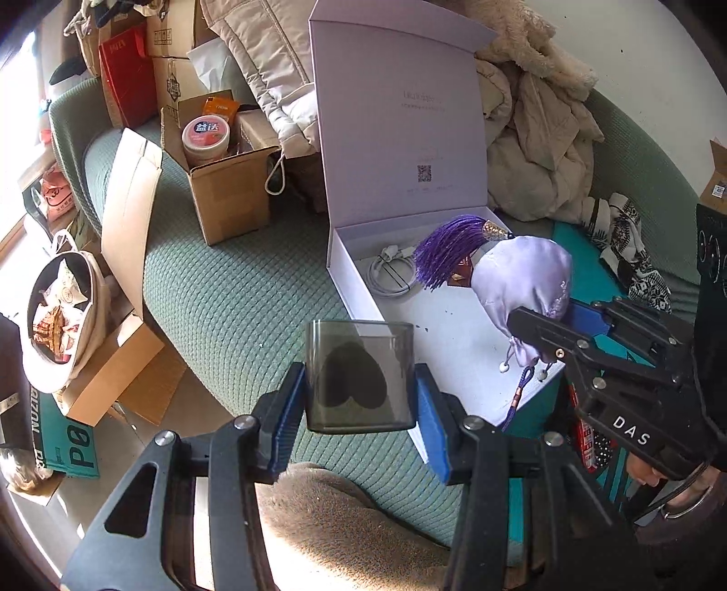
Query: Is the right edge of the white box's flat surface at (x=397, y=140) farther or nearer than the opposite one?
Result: Farther
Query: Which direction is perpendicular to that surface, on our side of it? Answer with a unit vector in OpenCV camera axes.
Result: [0.44, 0.35, -0.83]
